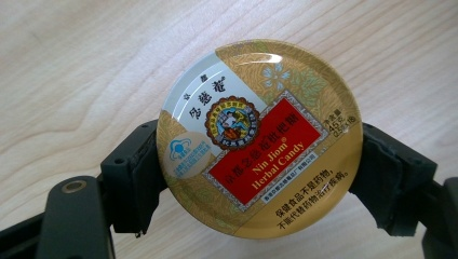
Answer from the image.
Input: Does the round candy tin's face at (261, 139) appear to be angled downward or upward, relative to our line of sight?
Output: Down
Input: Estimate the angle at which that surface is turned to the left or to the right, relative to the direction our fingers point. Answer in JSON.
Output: {"direction": "left", "degrees": 2}
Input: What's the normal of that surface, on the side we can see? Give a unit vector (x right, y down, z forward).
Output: x=-0.03, y=0.16, z=-0.99
